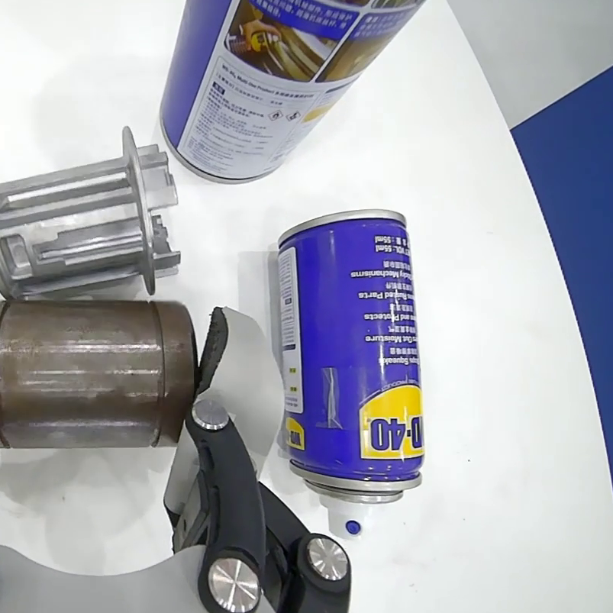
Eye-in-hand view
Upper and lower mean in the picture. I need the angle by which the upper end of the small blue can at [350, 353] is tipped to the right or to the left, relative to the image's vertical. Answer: left by 4°
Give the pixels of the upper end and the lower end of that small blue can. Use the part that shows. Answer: [337, 213] and [358, 501]
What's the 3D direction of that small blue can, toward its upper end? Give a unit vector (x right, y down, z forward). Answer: [-0.08, -0.99, 0.13]
